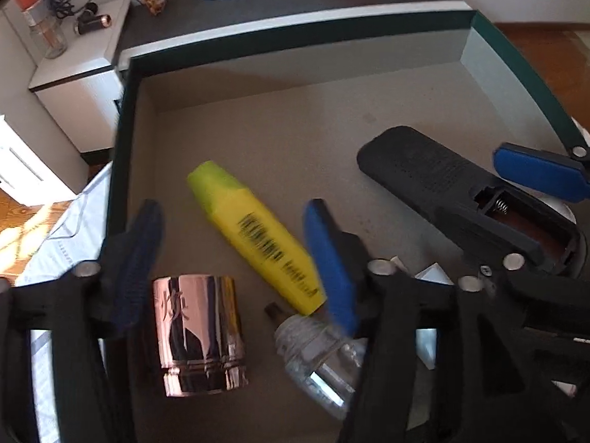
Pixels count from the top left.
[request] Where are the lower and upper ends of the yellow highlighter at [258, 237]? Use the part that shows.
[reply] [321, 305] and [197, 167]
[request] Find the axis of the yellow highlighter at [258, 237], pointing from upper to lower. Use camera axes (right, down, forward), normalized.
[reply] x=0.68, y=0.71, z=-0.19
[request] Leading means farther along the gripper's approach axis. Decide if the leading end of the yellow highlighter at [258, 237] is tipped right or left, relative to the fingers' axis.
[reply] left
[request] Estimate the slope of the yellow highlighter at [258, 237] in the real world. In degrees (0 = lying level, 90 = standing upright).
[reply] 4°
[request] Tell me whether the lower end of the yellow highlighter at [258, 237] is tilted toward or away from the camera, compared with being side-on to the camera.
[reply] toward the camera
